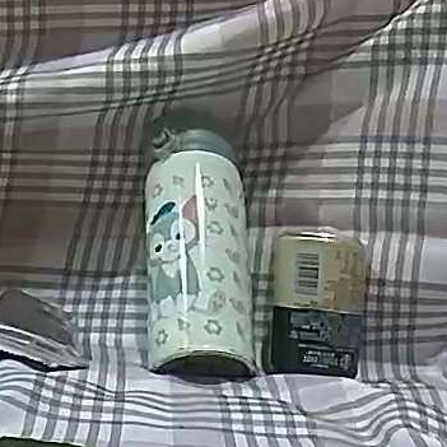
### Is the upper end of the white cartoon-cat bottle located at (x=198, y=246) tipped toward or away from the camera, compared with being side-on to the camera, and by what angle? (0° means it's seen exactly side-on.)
away by 35°

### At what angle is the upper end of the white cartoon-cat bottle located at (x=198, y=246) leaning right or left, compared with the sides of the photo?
left by 4°

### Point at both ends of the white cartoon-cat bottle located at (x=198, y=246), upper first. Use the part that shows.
(x=188, y=115) and (x=206, y=378)

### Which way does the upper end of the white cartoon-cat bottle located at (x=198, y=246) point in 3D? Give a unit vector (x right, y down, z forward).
[-0.05, -0.81, 0.58]

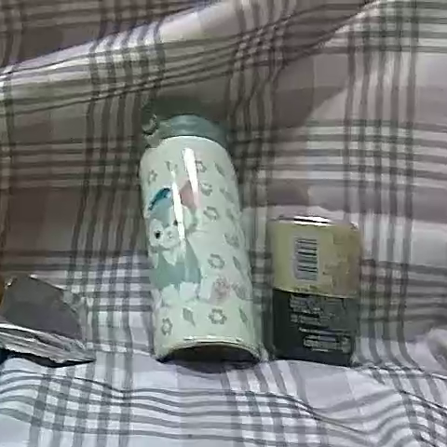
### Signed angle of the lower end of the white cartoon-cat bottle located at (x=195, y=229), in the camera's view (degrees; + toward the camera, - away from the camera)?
33

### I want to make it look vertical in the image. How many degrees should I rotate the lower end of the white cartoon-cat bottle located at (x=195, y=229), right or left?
turn it left by 7°

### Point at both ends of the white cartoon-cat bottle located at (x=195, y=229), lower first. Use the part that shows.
(x=207, y=363) and (x=176, y=97)

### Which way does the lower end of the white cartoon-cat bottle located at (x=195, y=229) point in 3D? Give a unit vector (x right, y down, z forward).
[0.08, 0.85, -0.53]

